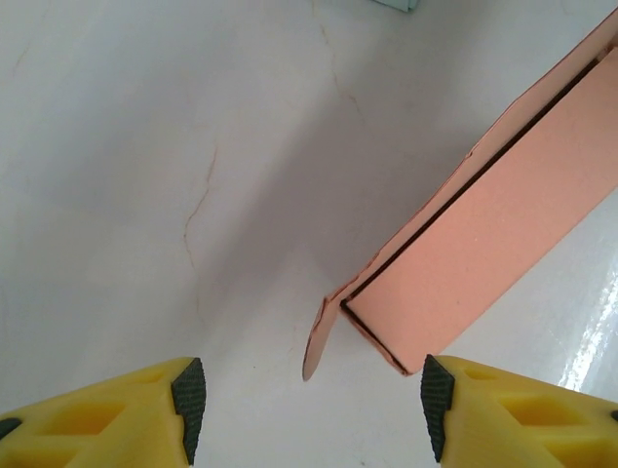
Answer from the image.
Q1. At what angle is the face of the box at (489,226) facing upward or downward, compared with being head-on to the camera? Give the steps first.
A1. Normal (right, down, forward): (0.00, 0.03, -1.00)
Result: Down by 1°.

